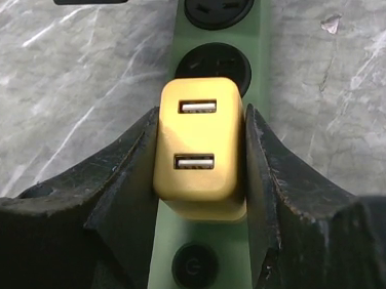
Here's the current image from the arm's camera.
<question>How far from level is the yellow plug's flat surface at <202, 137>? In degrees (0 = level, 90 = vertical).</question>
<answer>6°.</answer>
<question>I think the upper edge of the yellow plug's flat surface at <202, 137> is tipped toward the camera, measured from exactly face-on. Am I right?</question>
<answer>No.</answer>
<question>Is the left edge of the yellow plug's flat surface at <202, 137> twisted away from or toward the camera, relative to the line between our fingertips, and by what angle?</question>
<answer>Away from the camera by 7°.</answer>
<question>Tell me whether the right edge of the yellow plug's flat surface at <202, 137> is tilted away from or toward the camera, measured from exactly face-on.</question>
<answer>Toward the camera.</answer>
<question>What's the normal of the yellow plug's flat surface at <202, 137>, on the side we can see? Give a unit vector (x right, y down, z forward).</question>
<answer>(-0.18, -0.28, -0.94)</answer>
